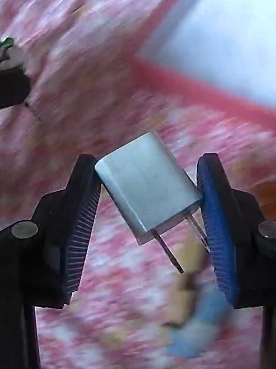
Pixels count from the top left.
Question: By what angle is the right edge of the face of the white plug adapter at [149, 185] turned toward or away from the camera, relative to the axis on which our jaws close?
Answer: toward by 3°

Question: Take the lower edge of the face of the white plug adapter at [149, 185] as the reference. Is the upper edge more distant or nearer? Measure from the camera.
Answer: more distant

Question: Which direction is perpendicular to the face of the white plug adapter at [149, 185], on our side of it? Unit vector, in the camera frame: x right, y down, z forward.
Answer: (-0.08, -0.30, -0.95)

